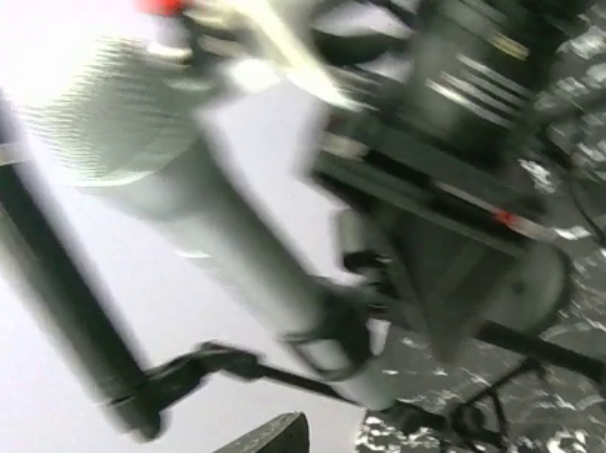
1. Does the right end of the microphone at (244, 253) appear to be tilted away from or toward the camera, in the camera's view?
away from the camera
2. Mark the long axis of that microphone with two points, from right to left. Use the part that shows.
(395, 399) and (45, 61)
